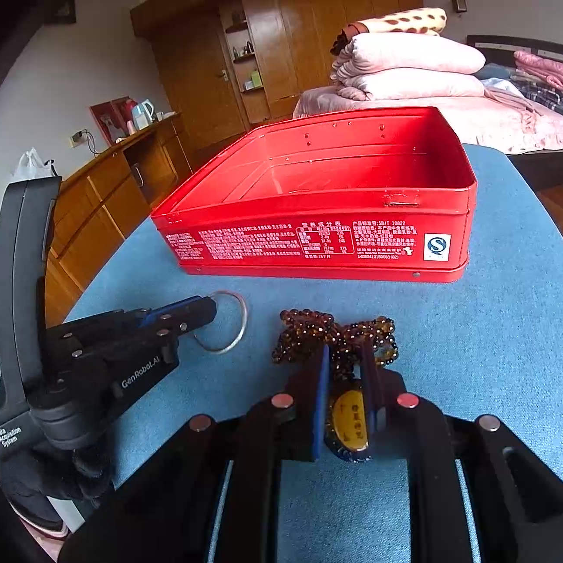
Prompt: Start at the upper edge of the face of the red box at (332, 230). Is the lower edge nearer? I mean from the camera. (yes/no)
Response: No

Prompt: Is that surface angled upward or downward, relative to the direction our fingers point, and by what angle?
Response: Downward by 35 degrees

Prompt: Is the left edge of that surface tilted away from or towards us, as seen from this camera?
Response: Away from us

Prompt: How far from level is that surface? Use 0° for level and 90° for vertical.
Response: 89 degrees

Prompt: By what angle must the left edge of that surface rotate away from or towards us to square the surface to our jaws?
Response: Turn it towards us by 11 degrees

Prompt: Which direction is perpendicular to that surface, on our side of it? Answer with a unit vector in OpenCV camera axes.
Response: x=-0.34, y=0.74, z=-0.59

